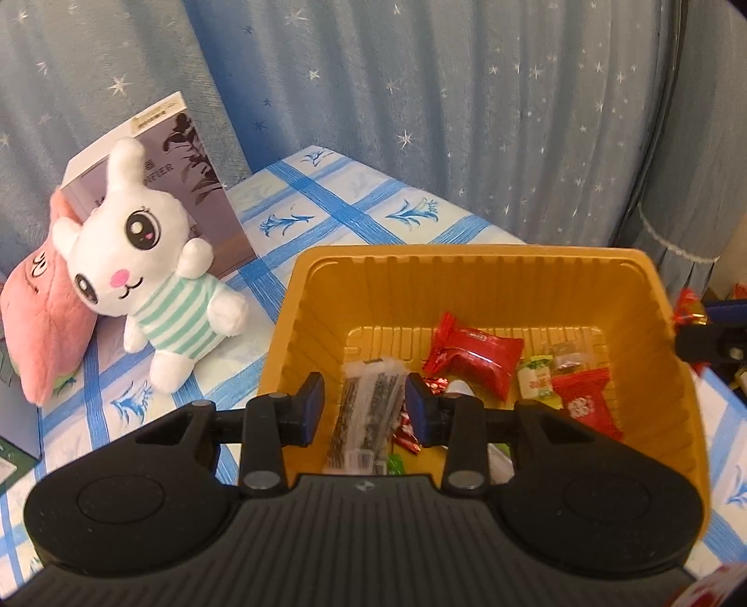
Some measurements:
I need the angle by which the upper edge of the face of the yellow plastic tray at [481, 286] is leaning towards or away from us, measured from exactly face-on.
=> 36 degrees towards us
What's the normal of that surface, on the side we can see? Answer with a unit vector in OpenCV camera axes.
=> [-0.13, 0.62, -0.77]
